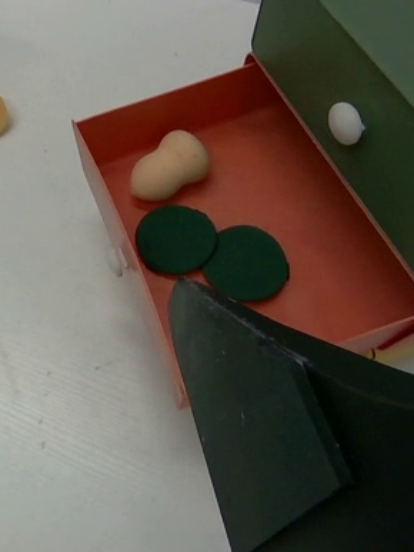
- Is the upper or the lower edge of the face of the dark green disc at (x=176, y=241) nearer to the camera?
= The lower edge.
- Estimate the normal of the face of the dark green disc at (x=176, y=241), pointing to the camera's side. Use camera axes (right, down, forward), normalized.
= [0.04, -0.34, -0.94]
